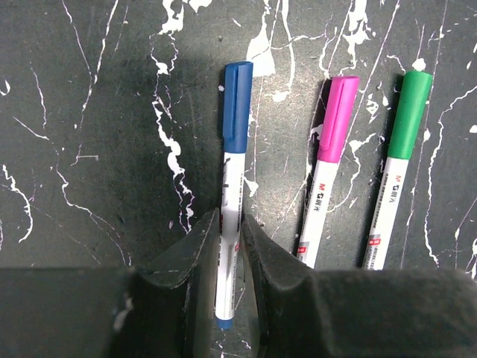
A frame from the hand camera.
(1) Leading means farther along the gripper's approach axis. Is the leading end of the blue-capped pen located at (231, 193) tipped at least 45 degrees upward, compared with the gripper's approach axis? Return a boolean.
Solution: true
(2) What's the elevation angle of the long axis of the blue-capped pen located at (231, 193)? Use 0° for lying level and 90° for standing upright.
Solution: 1 degree
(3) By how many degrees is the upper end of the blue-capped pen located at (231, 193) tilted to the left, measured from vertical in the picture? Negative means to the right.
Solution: -3
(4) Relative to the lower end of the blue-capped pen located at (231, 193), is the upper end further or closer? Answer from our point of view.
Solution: closer
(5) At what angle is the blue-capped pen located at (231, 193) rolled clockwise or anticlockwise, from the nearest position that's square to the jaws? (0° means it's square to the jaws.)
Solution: clockwise by 3 degrees
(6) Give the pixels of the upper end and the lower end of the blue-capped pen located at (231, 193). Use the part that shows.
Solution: (238, 61) and (224, 329)
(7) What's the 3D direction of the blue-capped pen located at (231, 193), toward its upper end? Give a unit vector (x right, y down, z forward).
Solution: (0.06, -0.96, -0.26)
